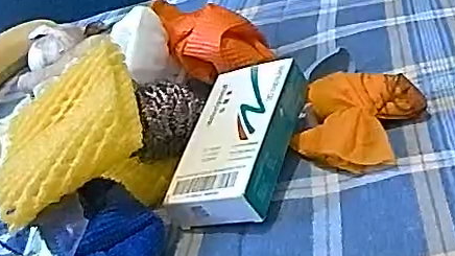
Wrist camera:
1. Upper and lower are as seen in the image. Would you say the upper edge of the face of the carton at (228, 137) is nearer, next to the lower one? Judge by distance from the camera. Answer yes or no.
No
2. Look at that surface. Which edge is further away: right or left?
Left
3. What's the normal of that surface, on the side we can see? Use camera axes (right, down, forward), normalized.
(-0.51, -0.66, -0.55)
